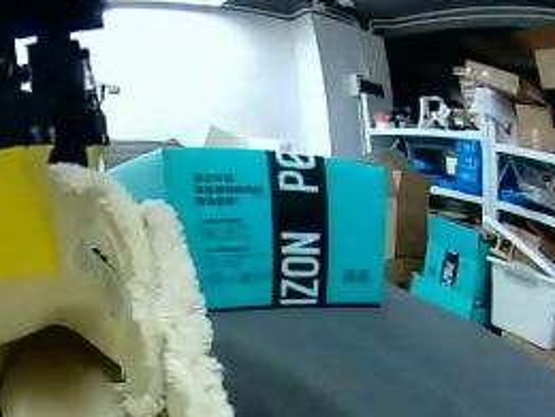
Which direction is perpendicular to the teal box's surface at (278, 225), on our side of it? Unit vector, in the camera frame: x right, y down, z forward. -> [0.47, 0.05, -0.88]
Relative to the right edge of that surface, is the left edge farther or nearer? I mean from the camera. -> Nearer
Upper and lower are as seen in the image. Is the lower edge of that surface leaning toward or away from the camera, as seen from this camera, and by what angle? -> Away by 5 deg
